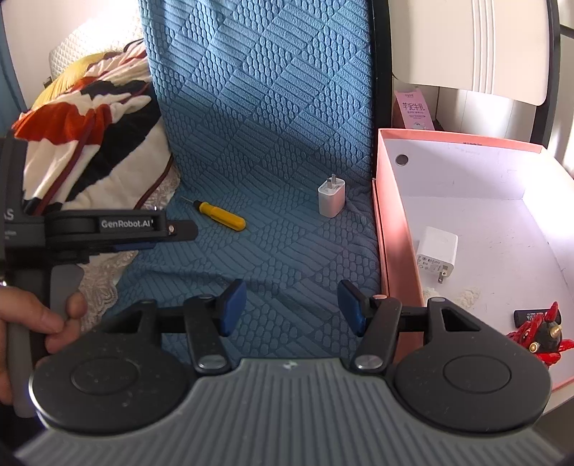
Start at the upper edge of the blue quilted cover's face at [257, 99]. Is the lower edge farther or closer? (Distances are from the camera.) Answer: farther
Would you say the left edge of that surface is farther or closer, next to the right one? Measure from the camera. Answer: farther
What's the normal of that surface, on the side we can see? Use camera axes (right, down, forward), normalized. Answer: [-0.22, 0.65, -0.73]
